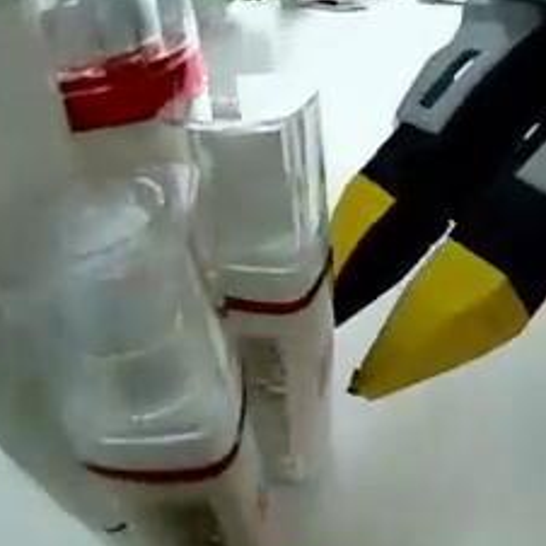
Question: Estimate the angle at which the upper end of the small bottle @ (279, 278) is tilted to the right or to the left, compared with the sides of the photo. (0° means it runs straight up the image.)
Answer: to the left by 5 deg

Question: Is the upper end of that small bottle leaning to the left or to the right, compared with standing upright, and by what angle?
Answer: 0 deg

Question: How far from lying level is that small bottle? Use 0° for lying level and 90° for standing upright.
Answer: 87 deg

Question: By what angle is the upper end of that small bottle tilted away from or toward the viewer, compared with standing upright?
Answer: away from the viewer by 3 deg

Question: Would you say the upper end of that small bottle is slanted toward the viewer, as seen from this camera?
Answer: yep

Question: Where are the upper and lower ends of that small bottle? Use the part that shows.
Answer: (258, 76) and (296, 481)

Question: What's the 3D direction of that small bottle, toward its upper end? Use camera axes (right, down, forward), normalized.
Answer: [-0.08, -0.82, -0.57]

